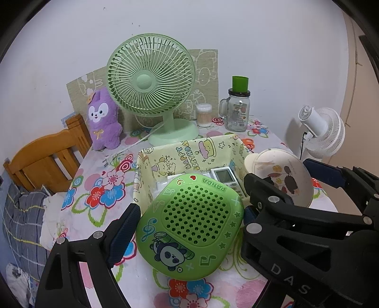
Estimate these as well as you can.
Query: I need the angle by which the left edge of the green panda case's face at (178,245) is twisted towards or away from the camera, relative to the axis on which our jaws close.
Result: 2° away from the camera
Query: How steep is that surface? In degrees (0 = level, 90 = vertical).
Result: 7°
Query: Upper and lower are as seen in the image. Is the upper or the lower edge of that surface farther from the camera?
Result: the upper edge
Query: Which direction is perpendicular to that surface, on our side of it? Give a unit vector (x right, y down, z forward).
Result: [-0.02, -0.73, -0.69]
